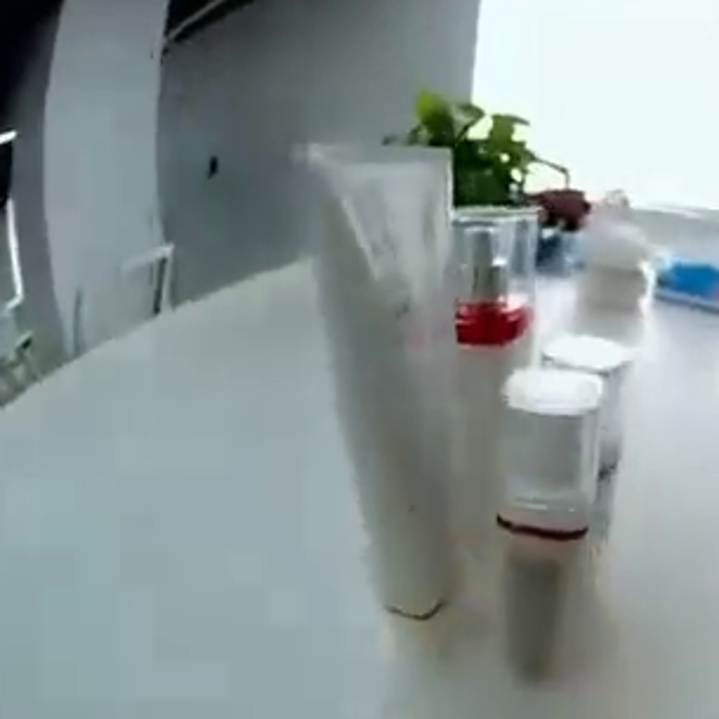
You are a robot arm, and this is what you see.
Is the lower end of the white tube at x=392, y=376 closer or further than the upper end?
Further
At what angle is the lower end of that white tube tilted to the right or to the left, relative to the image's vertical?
5 degrees right
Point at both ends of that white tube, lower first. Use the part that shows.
x=424, y=617 and x=384, y=137
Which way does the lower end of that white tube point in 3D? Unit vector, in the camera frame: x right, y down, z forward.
x=0.12, y=0.95, z=0.30
